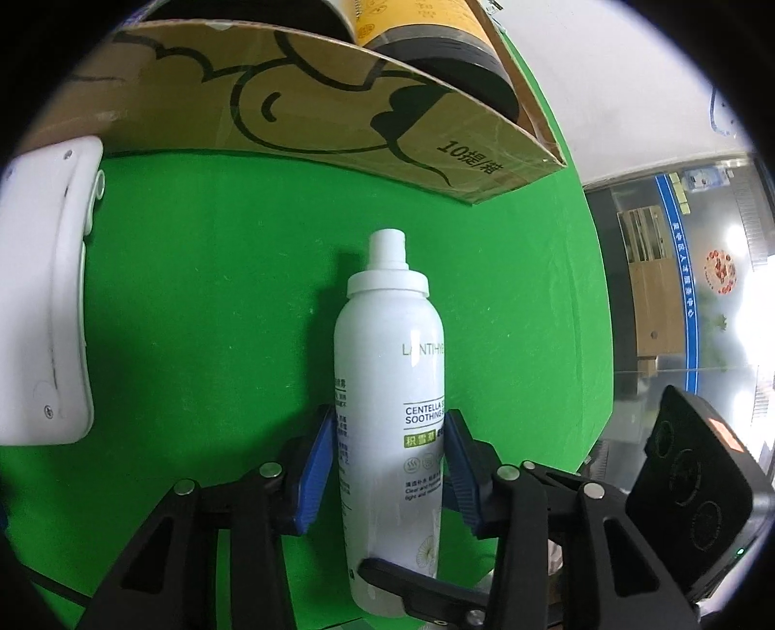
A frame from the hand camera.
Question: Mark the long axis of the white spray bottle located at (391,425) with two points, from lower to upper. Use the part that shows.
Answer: (393,616) and (388,229)

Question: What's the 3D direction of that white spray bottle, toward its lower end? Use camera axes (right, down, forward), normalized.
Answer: [0.01, 0.99, -0.11]

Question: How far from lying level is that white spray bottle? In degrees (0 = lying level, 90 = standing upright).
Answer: 0°

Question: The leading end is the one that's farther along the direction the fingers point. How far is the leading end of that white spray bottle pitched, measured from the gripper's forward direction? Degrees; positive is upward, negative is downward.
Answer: 72

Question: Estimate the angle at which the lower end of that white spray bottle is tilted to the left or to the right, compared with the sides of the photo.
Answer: 1° right

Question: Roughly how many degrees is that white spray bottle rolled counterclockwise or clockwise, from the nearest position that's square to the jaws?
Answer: 1° CCW

